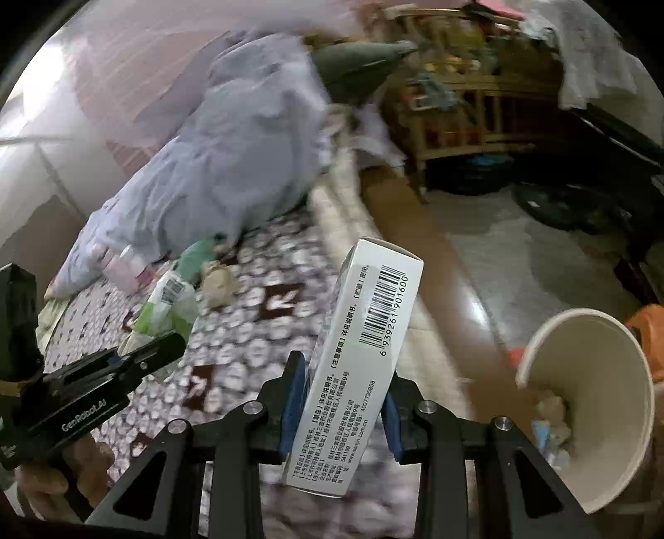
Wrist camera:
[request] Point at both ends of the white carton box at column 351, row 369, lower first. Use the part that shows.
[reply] column 310, row 492 and column 386, row 242
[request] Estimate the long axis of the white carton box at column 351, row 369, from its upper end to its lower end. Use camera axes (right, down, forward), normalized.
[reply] (-0.28, 0.94, -0.21)
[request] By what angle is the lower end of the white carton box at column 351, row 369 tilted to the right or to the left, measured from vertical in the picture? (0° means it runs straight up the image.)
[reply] Left by 17 deg
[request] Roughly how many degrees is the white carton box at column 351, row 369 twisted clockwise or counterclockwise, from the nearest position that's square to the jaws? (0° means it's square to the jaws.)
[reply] CW by 17 deg
